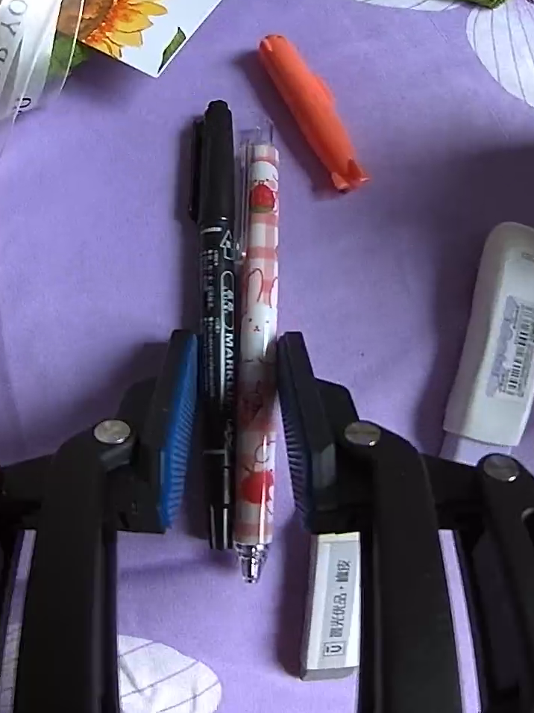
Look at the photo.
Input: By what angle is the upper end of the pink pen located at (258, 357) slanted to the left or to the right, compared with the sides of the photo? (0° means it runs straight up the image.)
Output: right by 2 degrees
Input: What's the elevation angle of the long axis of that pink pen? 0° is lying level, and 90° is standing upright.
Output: 2 degrees
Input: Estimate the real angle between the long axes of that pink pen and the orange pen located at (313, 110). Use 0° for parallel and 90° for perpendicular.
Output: 23 degrees
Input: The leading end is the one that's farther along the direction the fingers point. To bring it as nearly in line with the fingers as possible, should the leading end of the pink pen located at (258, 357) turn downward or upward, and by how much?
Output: turn it down by 55 degrees
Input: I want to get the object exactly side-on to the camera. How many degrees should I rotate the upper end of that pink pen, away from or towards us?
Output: turn it towards us by 5 degrees
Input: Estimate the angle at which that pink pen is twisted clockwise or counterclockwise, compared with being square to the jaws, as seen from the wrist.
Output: CW by 2 degrees
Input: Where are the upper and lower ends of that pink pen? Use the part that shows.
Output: (263, 129) and (250, 582)
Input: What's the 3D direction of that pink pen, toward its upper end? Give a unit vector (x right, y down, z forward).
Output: (0.02, -1.00, 0.07)
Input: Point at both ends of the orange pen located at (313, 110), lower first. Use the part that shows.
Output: (354, 188) and (270, 34)
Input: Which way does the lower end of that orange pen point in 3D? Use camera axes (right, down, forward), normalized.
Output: (0.36, 0.93, -0.04)
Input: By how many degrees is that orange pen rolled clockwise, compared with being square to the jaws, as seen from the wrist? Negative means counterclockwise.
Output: -25
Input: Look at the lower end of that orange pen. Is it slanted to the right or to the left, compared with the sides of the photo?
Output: right
